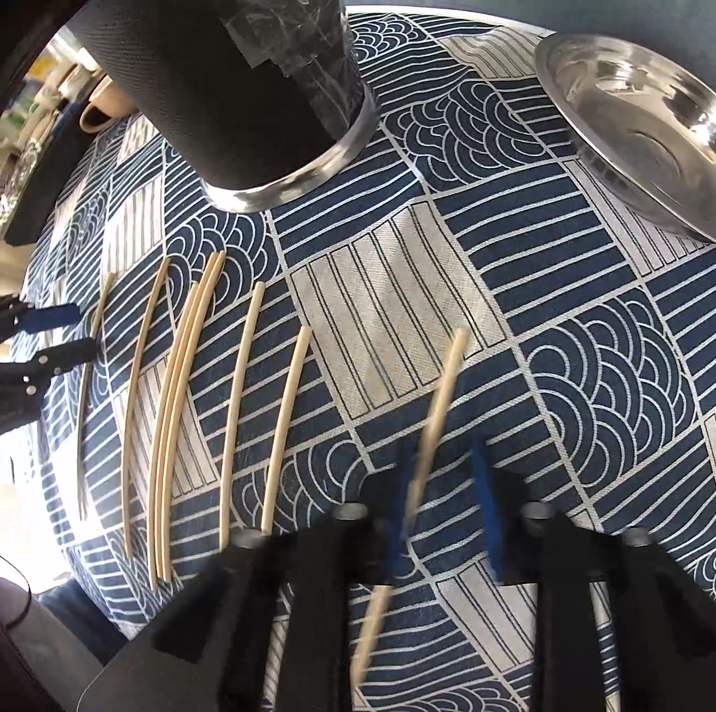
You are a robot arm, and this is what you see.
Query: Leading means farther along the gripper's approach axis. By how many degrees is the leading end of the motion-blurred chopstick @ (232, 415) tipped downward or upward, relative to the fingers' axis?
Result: upward by 69°
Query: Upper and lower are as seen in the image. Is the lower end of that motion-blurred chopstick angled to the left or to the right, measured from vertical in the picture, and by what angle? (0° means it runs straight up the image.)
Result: to the left by 8°
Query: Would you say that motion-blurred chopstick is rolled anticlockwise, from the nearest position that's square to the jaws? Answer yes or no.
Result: no
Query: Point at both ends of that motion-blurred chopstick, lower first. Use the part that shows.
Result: (224, 550) and (262, 281)
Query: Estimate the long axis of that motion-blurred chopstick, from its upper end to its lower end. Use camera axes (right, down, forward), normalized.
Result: [-0.21, 0.98, -0.08]
